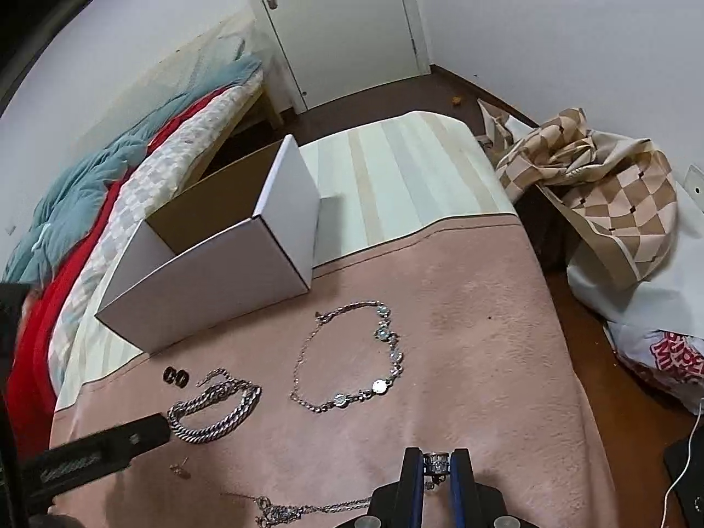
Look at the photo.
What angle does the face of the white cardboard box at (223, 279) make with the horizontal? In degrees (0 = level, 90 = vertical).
89°
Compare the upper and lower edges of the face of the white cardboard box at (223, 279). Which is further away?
the lower edge
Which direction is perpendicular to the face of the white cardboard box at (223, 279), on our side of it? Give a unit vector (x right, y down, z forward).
x=0.03, y=0.70, z=-0.72
